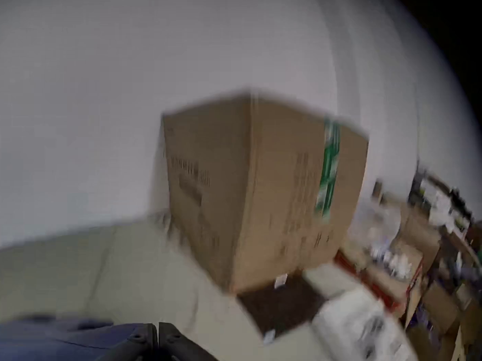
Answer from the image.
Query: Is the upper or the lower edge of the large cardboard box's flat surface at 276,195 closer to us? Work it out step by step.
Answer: Normal (right, down, forward): (0.52, 0.28, -0.81)
Result: The upper edge
